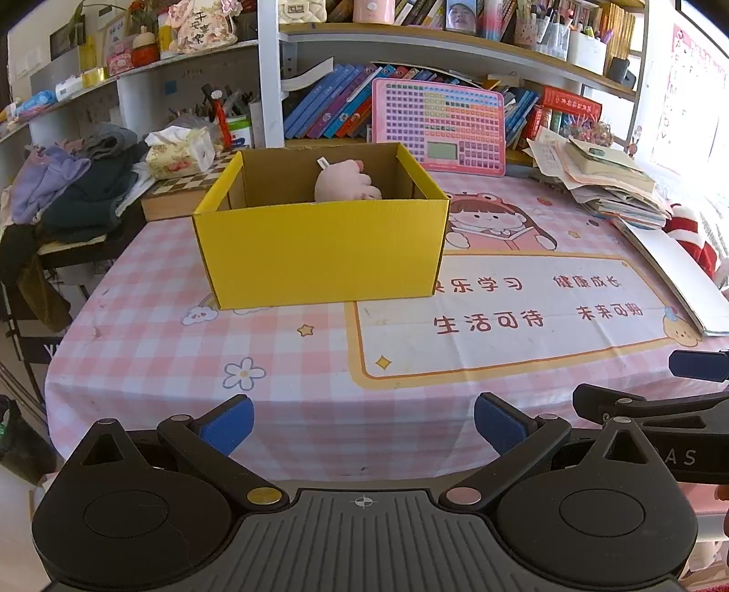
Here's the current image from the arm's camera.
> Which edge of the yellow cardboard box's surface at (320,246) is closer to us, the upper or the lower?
upper
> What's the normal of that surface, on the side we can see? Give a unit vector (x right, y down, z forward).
(0.12, 0.65, -0.75)
